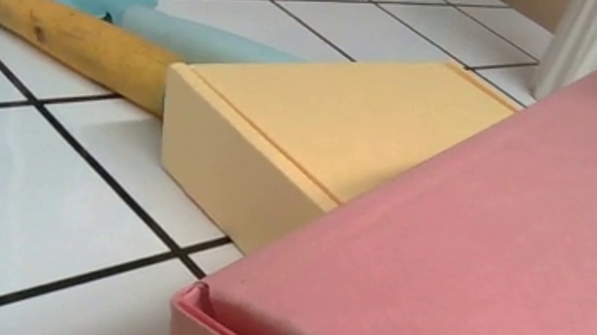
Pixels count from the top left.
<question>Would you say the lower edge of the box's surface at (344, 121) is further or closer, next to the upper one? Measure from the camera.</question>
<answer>Closer.</answer>
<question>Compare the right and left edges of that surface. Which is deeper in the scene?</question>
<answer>The right edge.</answer>
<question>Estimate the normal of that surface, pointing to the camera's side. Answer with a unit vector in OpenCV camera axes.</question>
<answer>[0.25, -0.84, -0.47]</answer>
